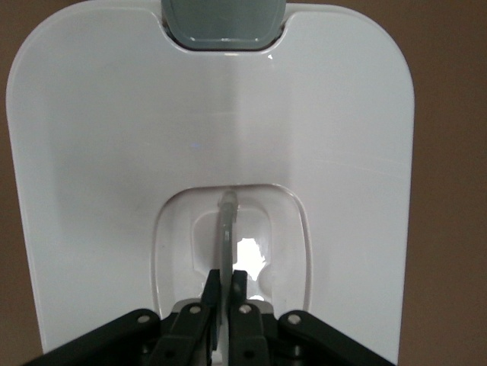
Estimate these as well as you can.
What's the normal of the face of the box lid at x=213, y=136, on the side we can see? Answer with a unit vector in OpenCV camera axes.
[0.08, 0.16, -0.98]
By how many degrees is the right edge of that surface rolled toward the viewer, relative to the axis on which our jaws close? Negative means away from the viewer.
-5
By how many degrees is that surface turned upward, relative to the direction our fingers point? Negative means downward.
-5
